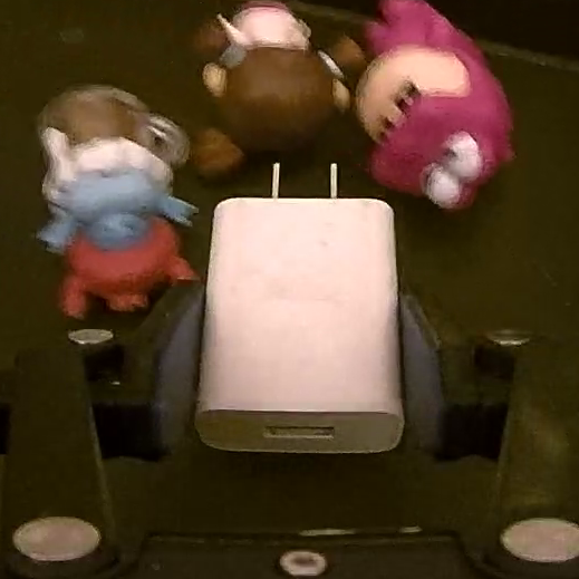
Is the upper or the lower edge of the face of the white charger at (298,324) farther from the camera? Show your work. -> Normal (right, down, forward): x=-0.02, y=-0.46, z=-0.89
Result: Upper.
